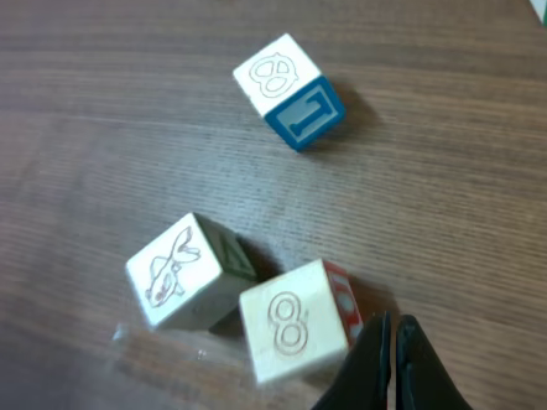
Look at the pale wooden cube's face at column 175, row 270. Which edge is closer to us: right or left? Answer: right
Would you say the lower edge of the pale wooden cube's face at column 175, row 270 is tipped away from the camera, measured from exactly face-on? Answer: no
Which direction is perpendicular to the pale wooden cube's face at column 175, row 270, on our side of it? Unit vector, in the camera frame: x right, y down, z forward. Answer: (-0.46, -0.32, -0.83)
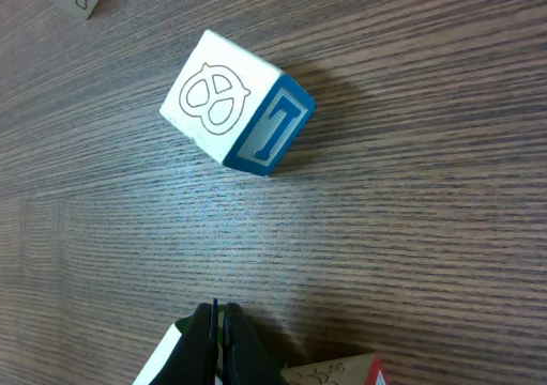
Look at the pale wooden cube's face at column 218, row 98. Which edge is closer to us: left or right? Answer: right
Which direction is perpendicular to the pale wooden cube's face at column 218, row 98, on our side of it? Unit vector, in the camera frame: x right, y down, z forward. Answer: (-0.39, -0.08, -0.92)
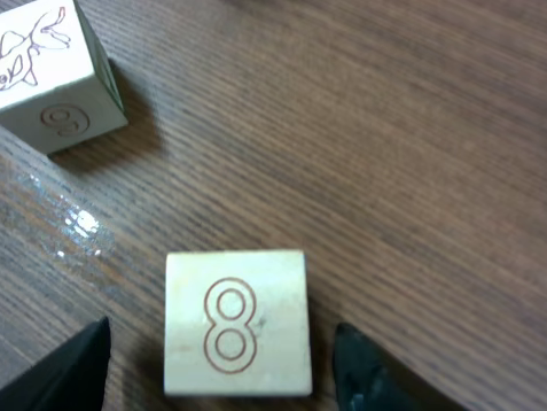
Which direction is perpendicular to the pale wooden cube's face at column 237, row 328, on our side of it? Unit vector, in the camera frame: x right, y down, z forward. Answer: (0.08, -0.19, -0.98)
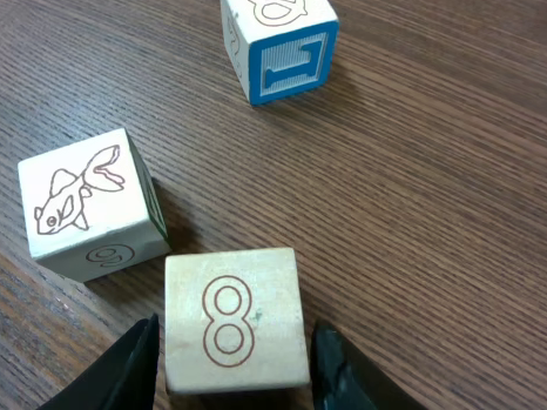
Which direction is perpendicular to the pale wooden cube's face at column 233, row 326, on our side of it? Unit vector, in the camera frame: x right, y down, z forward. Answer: (0.08, -0.34, -0.94)
